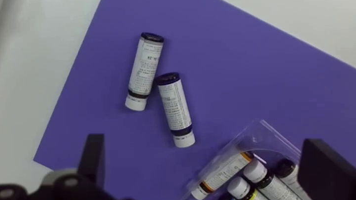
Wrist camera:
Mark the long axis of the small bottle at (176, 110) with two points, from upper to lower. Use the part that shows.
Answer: (166, 73) and (186, 147)
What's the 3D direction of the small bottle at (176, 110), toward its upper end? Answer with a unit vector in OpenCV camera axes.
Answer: (-0.25, -0.93, -0.27)
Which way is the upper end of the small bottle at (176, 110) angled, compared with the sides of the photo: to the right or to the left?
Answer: To the left
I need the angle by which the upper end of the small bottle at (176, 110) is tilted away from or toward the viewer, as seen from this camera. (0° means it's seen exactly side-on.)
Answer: 17° toward the viewer
